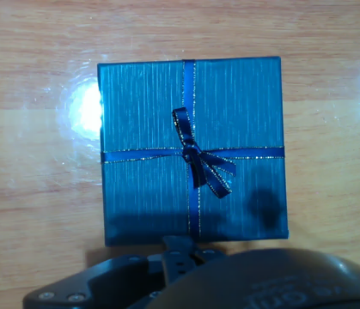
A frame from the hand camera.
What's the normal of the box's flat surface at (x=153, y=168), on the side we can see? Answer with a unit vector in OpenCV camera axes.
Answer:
x=0.20, y=-0.02, z=-0.98
